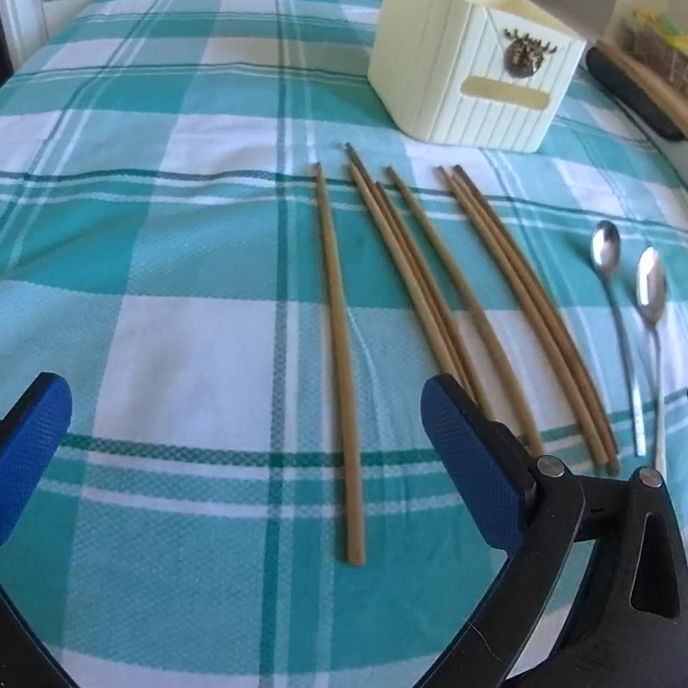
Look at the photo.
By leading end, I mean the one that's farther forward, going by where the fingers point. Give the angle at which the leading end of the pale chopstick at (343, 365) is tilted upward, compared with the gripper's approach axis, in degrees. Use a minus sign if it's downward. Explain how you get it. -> Ends: upper (317, 163); lower (354, 566)
Axis, lower to upper (right, down, forward): [-0.10, -0.89, 0.44]
Fingers: [-0.23, -0.45, 0.86]
Result: 36
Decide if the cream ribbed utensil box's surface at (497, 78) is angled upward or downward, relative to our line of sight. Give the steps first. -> Normal (right, down, forward): [0.18, 0.89, -0.41]
Result: Downward
